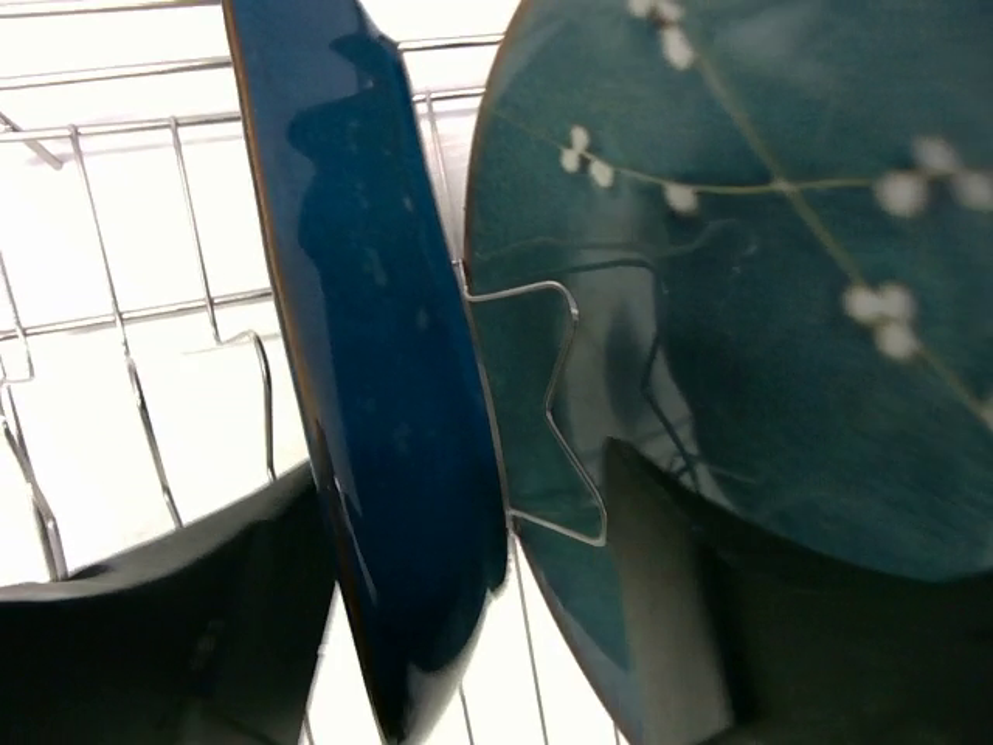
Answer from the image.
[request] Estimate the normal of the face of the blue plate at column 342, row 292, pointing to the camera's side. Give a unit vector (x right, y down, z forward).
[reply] x=0.71, y=-0.13, z=-0.70
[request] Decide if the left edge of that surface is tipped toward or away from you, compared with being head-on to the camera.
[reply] toward
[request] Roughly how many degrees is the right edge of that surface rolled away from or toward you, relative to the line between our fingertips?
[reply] 46° away
